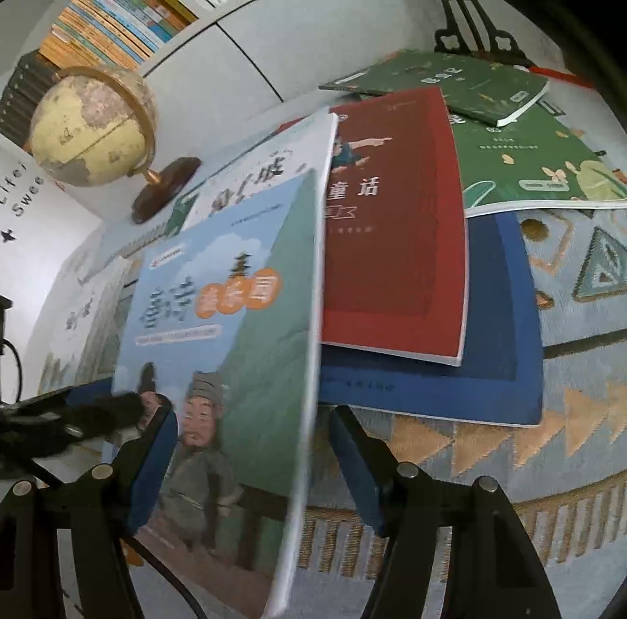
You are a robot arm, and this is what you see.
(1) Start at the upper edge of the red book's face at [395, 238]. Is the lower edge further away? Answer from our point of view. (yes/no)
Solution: No.
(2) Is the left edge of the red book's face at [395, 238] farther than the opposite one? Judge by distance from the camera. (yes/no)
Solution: Yes.
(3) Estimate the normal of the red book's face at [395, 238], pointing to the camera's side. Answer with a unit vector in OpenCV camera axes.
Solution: x=-0.43, y=-0.46, z=-0.78
